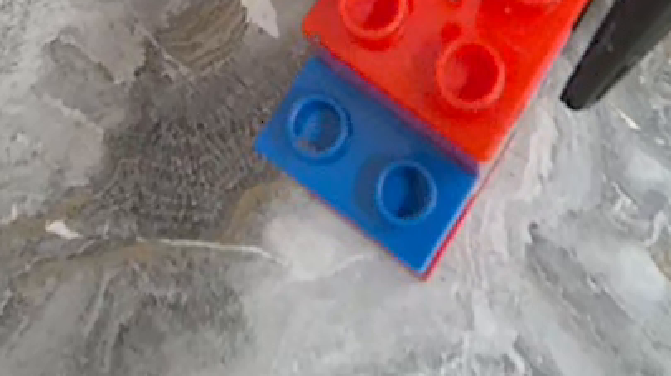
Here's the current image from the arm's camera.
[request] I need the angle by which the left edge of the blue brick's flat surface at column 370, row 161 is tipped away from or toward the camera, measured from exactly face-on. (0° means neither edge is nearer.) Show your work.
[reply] Normal (right, down, forward): (-0.12, -0.10, -0.99)
Result: 5 degrees away from the camera
